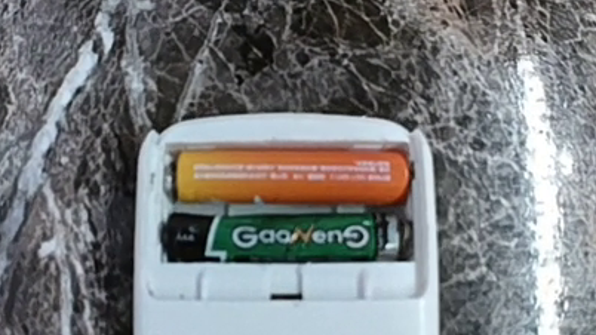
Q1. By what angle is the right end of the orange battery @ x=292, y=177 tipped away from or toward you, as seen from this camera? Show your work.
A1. Ends: right x=410, y=179; left x=175, y=176
Axis, left to right (right, down, forward): x=1.00, y=0.01, z=0.04
Result: 2 degrees away from me.

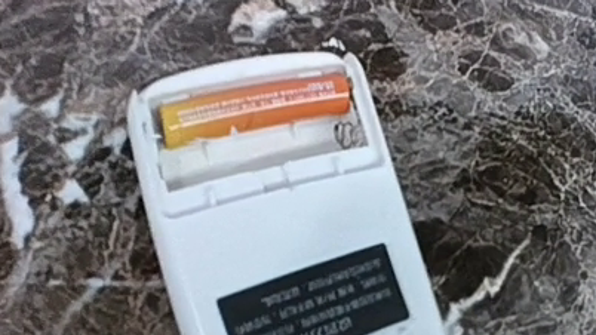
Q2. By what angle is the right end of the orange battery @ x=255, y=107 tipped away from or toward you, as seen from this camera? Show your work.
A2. Ends: right x=349, y=96; left x=161, y=125
Axis, left to right (right, down, forward): x=0.95, y=-0.15, z=0.26
Result: 12 degrees away from me.

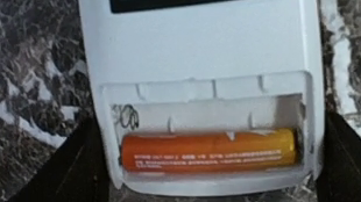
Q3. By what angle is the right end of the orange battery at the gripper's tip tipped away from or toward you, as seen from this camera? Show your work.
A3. Ends: right x=297, y=146; left x=121, y=154
Axis, left to right (right, down, forward): x=0.99, y=-0.05, z=-0.15
Result: 5 degrees toward me.

